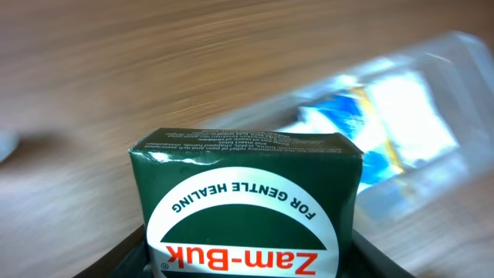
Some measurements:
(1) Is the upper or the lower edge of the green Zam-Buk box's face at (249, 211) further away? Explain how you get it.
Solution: Normal (right, down, forward): [-0.06, 0.24, -0.97]
Result: lower
